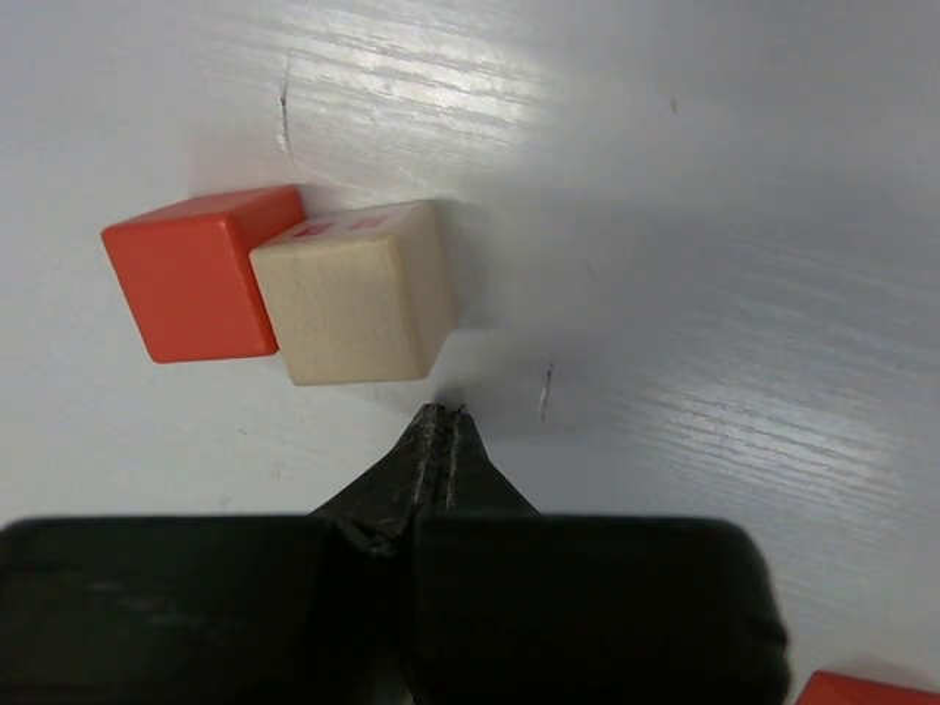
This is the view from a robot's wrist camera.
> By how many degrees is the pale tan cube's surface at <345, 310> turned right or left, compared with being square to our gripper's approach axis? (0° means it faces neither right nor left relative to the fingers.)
10° left.
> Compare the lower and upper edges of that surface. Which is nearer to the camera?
Upper.
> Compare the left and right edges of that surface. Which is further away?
Left.
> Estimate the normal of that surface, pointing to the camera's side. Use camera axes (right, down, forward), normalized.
[-0.16, 0.40, -0.90]
